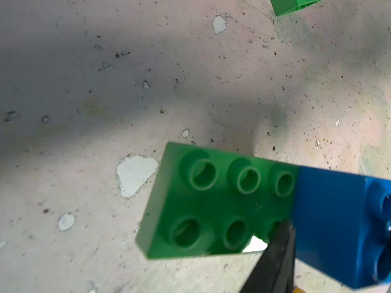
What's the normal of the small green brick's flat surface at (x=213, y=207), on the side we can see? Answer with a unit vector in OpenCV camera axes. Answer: (0.27, 0.08, -0.96)
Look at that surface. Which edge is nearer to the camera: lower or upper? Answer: upper
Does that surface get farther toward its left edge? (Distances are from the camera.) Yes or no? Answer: no
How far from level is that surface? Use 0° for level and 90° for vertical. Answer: 2°
